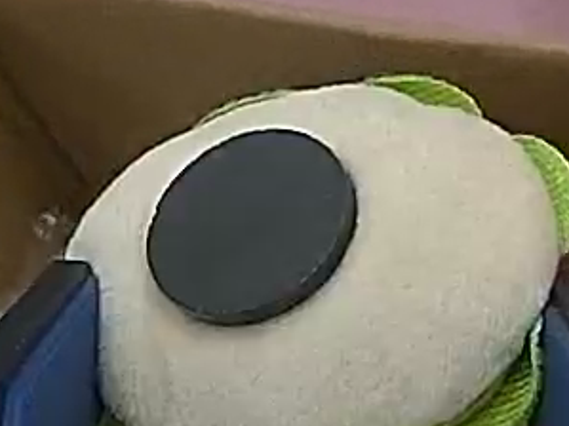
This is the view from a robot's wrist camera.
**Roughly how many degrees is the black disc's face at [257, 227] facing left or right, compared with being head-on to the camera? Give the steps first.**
Normal (right, down, forward): [-0.29, -0.47, -0.83]
Result: 20 degrees left

